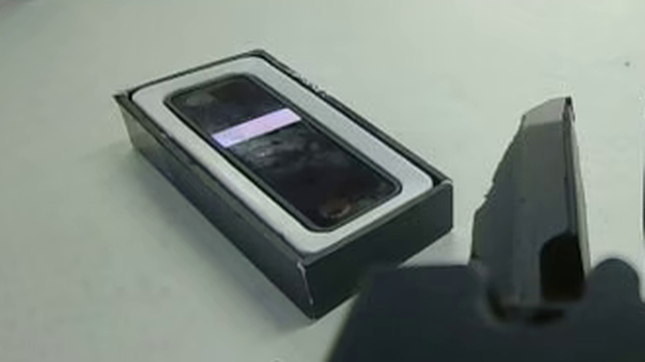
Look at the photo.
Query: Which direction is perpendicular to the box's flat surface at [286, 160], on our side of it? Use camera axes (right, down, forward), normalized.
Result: x=-0.12, y=-0.75, z=-0.65
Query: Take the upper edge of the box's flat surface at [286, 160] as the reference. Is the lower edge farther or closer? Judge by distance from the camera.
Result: closer
